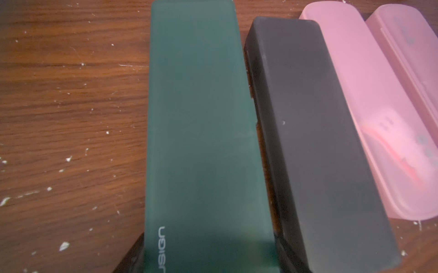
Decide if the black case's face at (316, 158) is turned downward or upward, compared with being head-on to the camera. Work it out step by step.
Normal (right, down, forward): x=0.14, y=-0.34, z=-0.93
Result: Upward
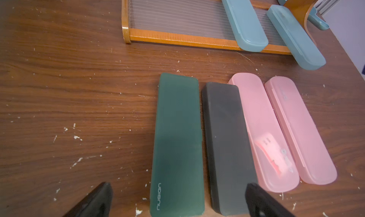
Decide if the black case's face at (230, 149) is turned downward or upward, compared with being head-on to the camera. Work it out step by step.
Normal (right, down, forward): x=0.23, y=-0.40, z=-0.89
Result: Upward
